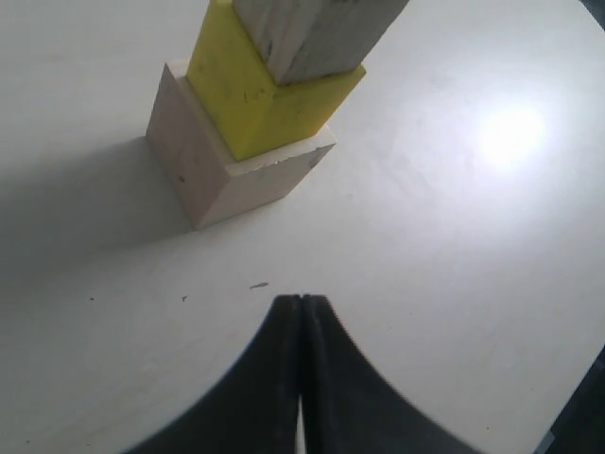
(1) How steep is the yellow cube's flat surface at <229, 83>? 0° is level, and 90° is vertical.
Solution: 90 deg.
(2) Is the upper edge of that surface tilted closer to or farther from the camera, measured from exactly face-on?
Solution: Closer.
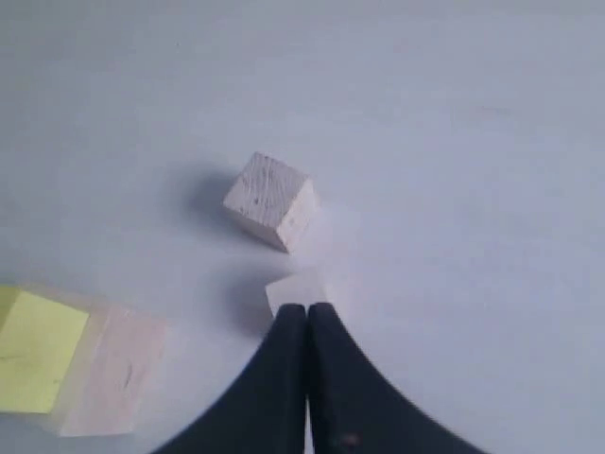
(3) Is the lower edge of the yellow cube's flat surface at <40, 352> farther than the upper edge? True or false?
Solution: True.
